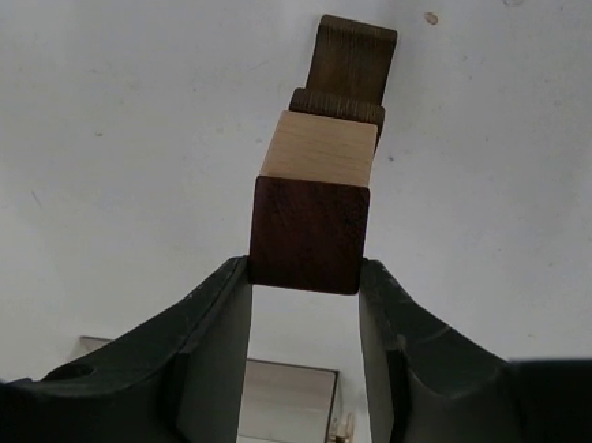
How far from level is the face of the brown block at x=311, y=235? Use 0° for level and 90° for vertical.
39 degrees
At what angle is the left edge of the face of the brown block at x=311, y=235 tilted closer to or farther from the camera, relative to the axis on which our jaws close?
farther from the camera by 2 degrees
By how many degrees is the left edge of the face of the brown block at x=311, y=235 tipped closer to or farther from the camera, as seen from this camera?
farther from the camera by 4 degrees
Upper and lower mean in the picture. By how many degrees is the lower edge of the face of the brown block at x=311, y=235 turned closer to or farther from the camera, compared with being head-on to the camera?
farther from the camera by 11 degrees
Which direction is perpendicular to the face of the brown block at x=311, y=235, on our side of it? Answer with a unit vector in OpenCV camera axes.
(-0.09, 0.17, -0.98)
